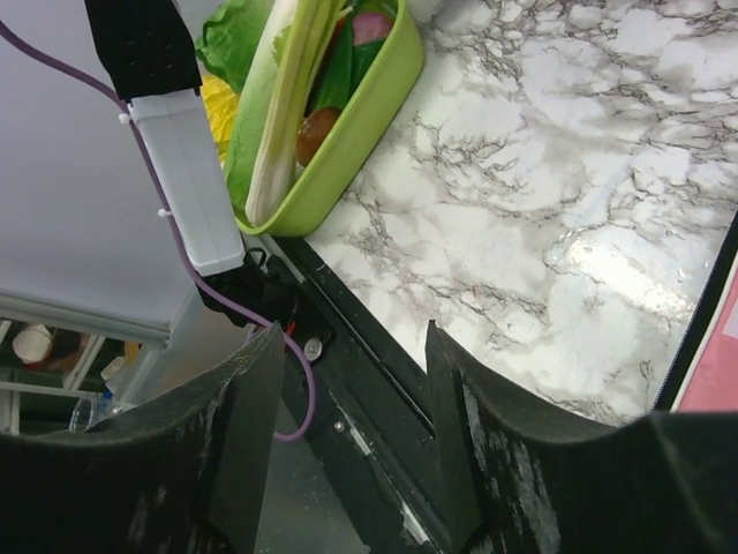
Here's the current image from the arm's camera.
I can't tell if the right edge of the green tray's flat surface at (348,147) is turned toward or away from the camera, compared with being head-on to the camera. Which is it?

away

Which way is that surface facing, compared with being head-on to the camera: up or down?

down

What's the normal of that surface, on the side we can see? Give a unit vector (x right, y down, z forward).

(0.66, 0.61, -0.45)

